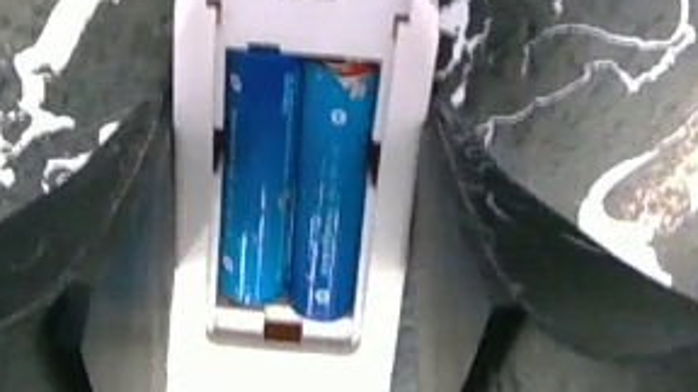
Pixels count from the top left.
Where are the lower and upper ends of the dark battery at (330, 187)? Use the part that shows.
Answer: (320, 320) and (339, 61)
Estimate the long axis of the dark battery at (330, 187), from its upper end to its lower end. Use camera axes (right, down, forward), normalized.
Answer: [-0.07, 0.86, 0.50]
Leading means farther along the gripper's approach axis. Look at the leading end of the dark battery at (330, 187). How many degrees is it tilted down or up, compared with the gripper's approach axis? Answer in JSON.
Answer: {"direction": "up", "degrees": 58}
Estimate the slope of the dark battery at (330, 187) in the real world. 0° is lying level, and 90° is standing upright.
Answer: 6°.
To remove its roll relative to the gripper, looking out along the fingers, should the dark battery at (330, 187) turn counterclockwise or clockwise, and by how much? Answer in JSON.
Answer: {"turn": "counterclockwise", "degrees": 3}
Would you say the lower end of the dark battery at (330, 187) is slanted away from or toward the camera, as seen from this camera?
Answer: Away.
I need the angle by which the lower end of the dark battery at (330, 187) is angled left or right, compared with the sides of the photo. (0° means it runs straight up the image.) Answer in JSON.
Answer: {"direction": "left", "degrees": 4}
